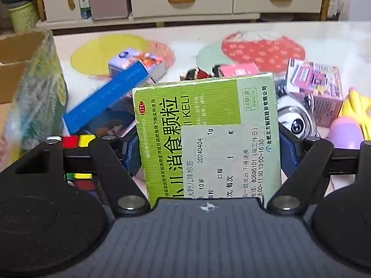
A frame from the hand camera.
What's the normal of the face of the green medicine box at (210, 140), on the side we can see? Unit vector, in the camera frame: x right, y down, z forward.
(-0.14, 0.17, -0.98)

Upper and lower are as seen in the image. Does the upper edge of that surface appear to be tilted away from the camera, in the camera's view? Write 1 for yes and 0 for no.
0

